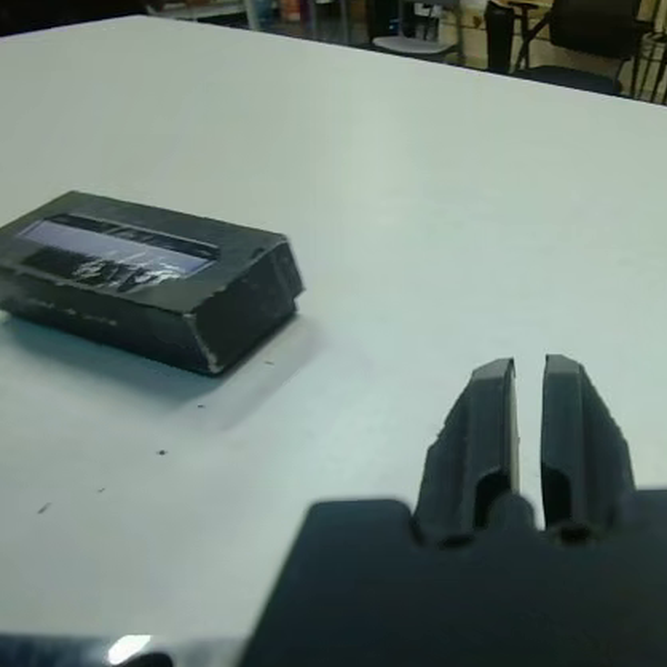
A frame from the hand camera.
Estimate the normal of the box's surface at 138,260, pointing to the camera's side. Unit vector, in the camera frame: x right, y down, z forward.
x=-0.21, y=-0.75, z=-0.63

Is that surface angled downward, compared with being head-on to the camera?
No.

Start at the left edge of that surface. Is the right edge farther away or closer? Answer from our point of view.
Closer.

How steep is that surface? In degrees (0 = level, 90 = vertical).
5°.

